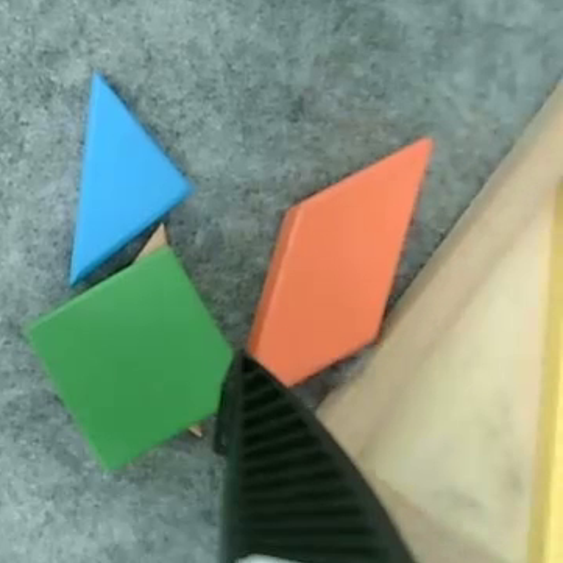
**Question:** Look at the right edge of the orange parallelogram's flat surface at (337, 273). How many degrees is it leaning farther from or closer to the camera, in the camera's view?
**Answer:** 22 degrees farther from the camera

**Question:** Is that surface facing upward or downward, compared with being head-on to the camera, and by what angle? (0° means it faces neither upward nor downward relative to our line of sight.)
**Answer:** 0 degrees

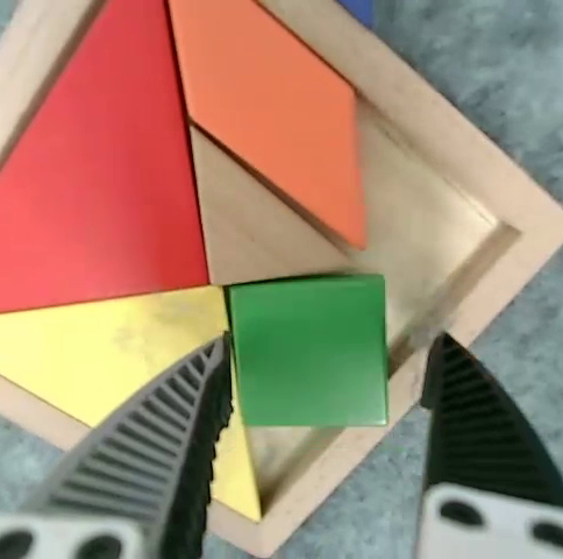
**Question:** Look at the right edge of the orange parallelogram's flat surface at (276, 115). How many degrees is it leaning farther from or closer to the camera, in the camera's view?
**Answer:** 5 degrees farther from the camera

